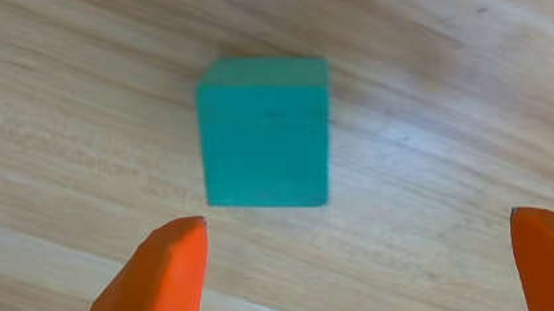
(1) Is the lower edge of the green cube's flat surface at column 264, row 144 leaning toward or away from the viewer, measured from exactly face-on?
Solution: Away from the viewer.
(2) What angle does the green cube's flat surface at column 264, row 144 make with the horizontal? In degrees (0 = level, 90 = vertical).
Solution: 1 degree.
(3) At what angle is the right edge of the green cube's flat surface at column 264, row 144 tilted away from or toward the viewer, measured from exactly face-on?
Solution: 5 degrees toward the viewer.
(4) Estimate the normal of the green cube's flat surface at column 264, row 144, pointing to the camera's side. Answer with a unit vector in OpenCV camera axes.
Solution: x=-0.06, y=0.37, z=-0.93
